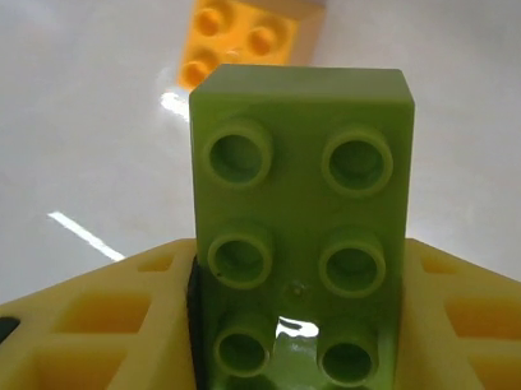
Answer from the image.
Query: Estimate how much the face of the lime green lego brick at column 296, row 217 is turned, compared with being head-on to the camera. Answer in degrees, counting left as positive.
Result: 4
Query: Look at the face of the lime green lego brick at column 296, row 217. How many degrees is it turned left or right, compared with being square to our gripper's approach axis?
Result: Left by 4 degrees.
